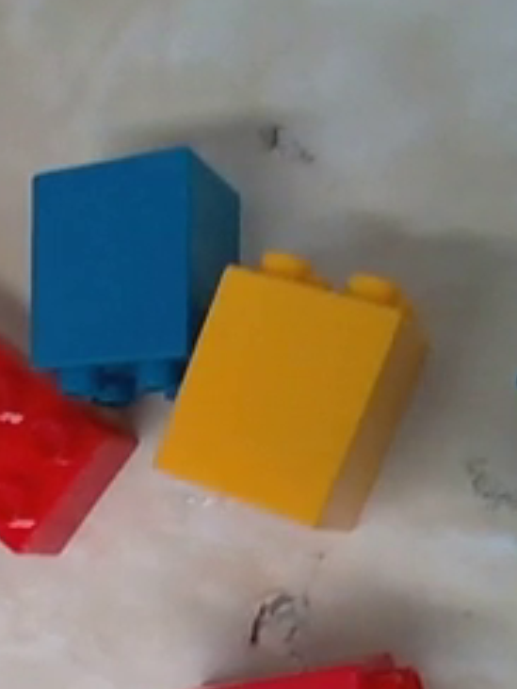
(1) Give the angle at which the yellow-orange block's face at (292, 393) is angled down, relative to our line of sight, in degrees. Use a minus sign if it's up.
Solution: -7
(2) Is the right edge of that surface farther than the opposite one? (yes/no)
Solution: No.
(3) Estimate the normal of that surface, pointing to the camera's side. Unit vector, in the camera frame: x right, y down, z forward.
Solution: [-0.26, -0.16, -0.95]
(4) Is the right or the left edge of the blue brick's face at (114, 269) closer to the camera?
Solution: Right.
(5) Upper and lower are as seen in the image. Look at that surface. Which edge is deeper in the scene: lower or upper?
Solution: Upper.
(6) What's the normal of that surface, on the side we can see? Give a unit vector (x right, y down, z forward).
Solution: [-0.27, -0.15, -0.95]
